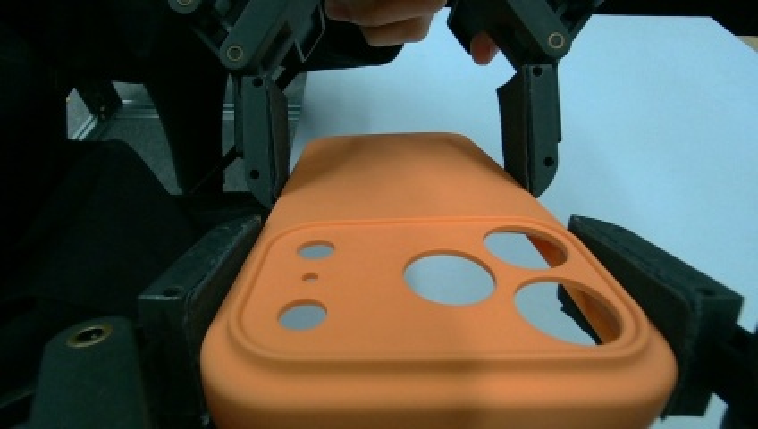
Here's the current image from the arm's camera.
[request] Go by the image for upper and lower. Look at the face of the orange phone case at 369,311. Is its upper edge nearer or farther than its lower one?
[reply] farther
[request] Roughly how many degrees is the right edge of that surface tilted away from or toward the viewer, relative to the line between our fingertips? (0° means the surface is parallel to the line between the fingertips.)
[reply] 0°
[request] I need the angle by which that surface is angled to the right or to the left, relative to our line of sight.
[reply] to the left by 1°
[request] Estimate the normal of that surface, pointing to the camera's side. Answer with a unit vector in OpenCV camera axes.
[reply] [0.00, -0.87, -0.49]
